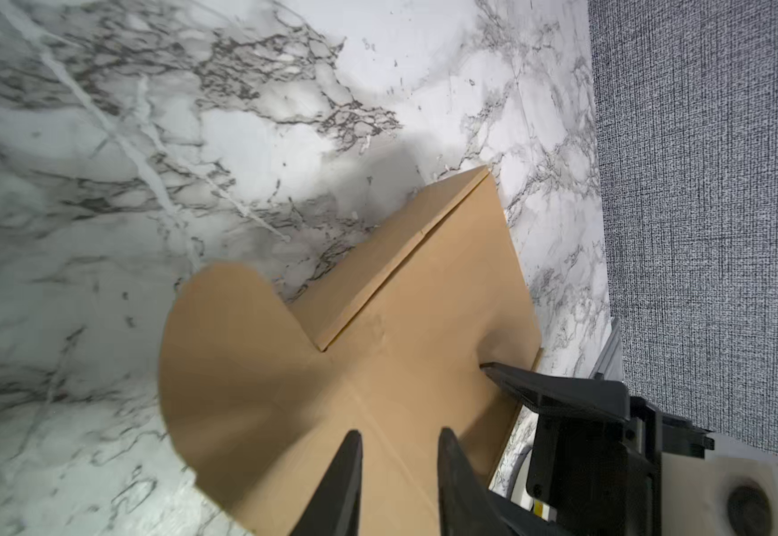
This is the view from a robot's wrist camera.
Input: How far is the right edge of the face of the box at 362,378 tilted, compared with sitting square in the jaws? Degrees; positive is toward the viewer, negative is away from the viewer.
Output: -44
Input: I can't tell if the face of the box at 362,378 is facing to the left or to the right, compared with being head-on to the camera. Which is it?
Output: To the right.
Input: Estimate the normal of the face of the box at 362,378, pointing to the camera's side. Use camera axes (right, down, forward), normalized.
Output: (0.68, -0.02, -0.74)
